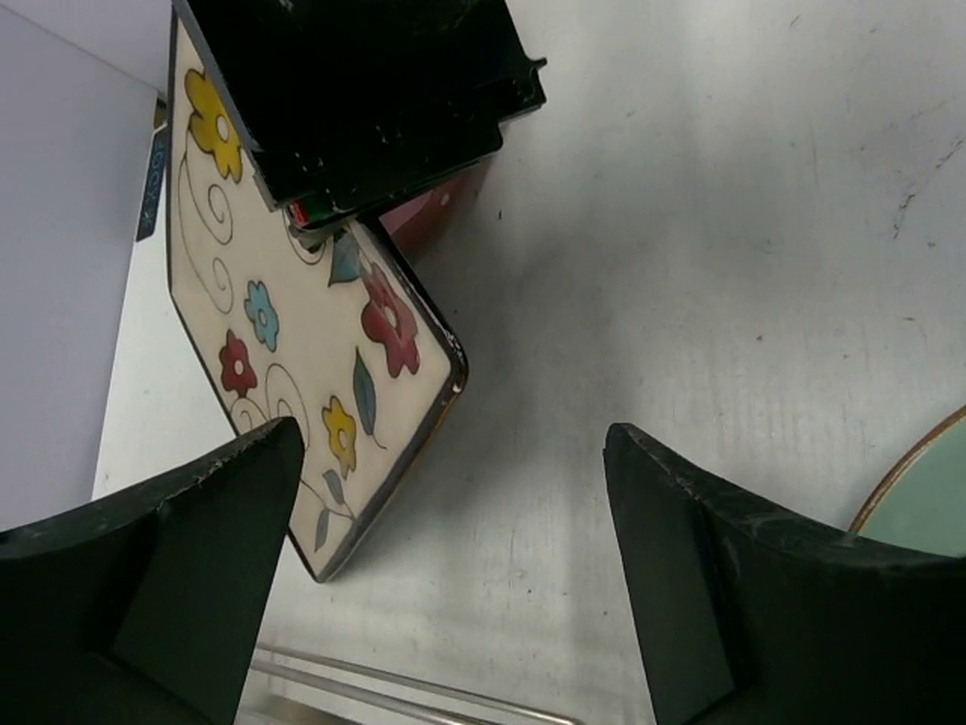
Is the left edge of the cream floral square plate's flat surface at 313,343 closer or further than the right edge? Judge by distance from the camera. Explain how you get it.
Normal (right, down, forward): x=-0.74, y=0.23, z=-0.63
Result: further
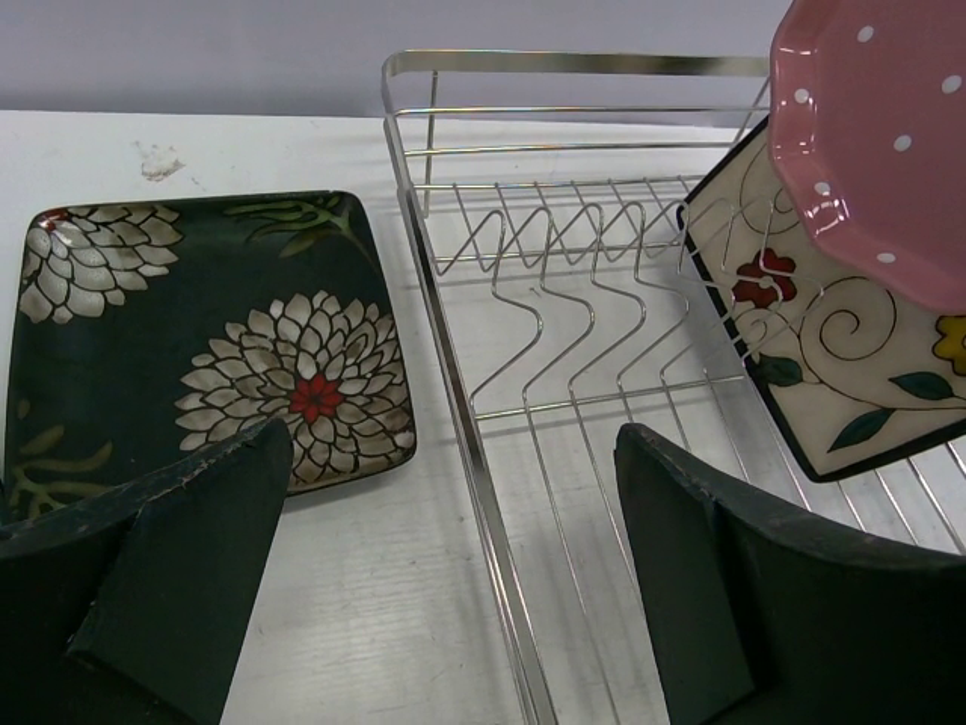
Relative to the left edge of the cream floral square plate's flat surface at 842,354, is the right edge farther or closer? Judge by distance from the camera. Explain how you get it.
Normal (right, down, forward): x=-0.82, y=-0.08, z=-0.57
Result: closer
